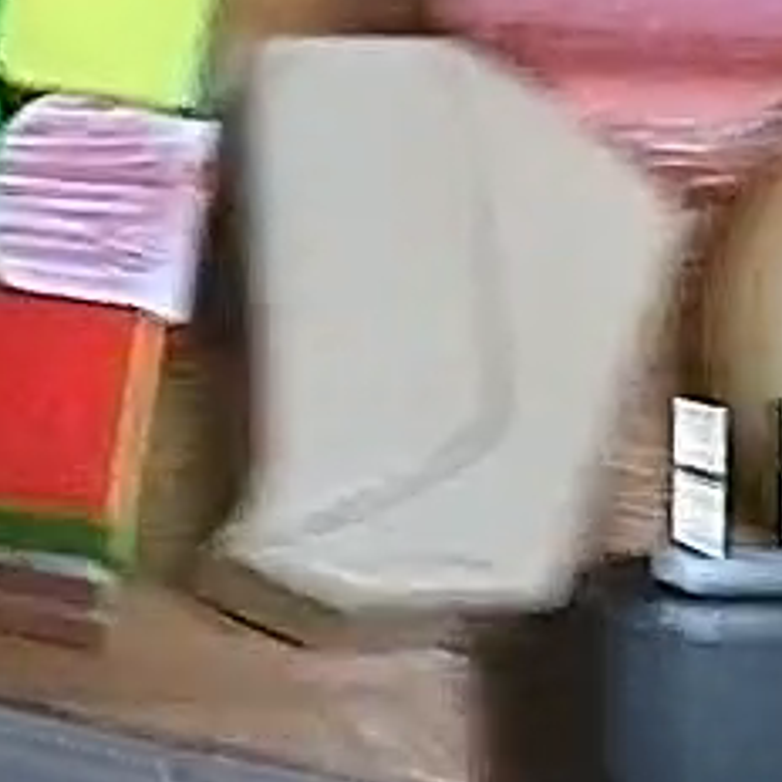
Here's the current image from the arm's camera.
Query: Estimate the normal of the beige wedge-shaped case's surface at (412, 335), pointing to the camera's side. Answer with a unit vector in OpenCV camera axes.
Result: [0.21, -0.27, -0.94]
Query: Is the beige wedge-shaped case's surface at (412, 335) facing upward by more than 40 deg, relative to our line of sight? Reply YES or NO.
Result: NO
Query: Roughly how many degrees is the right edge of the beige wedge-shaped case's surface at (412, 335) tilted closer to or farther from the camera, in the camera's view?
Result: 14 deg farther
